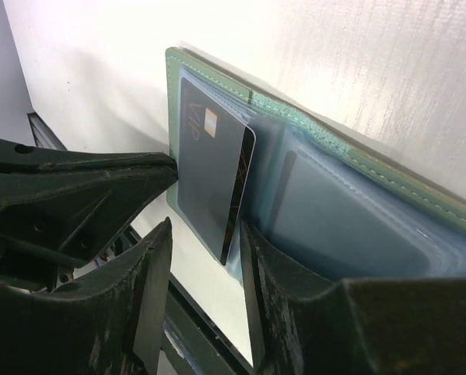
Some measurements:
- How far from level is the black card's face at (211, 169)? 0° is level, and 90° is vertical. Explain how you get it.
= Normal (right, down, forward): x=-0.78, y=0.28, z=-0.56
Up: x=-0.74, y=0.32, z=-0.59
Result: 4 degrees
